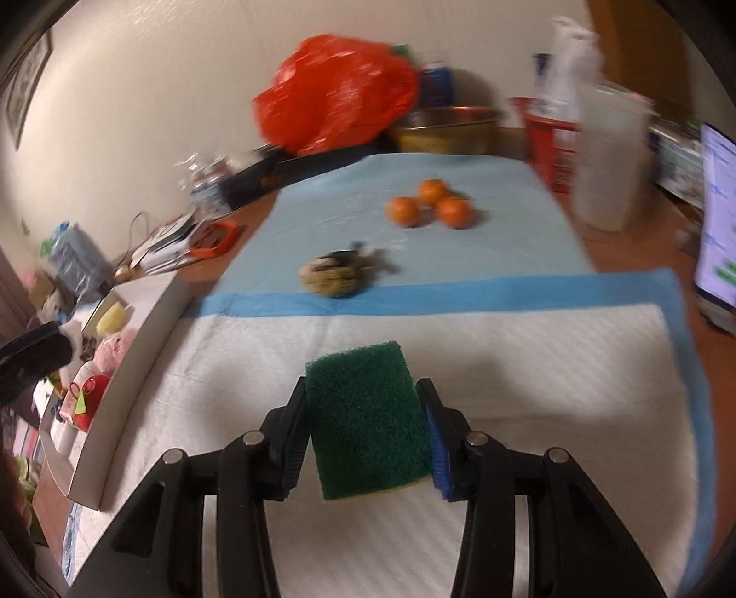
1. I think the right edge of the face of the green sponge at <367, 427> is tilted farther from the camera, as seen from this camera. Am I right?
No.
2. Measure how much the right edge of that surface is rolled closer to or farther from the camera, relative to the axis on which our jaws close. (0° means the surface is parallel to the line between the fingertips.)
Closer by 9 deg.
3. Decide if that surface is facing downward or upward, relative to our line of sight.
Up.
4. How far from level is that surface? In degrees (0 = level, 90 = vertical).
8 deg.
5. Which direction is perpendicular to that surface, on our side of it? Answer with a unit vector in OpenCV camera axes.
(-0.14, -0.63, -0.76)
